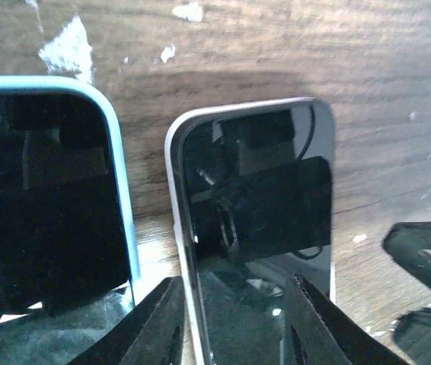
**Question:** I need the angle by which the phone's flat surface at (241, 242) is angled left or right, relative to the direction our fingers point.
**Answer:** 28 degrees right

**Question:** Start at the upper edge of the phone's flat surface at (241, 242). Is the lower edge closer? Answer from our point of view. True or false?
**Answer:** false

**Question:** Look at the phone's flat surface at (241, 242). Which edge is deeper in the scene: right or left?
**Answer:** right

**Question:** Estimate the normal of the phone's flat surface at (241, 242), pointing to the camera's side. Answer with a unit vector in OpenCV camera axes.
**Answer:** x=0.40, y=0.20, z=-0.89

